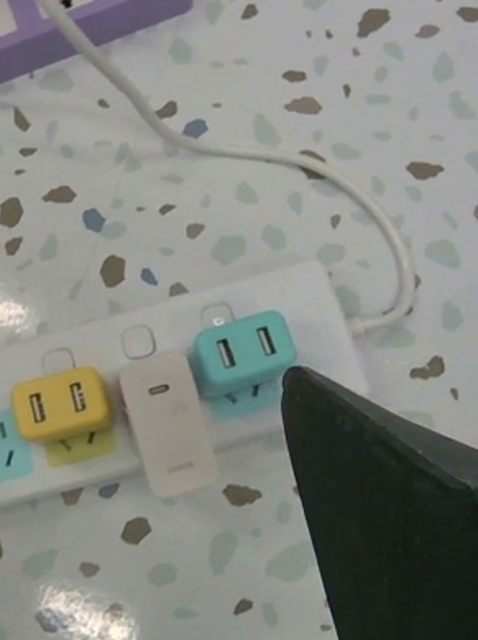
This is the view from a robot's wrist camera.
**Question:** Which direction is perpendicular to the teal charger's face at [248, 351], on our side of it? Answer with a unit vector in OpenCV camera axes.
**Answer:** (0.13, -0.24, -0.96)

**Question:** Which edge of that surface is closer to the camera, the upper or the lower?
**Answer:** Lower

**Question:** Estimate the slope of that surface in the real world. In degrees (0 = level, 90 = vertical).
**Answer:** 2°

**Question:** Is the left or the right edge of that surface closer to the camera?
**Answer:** Left

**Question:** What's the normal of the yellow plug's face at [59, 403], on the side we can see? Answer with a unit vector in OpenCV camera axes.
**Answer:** (0.12, -0.20, -0.97)

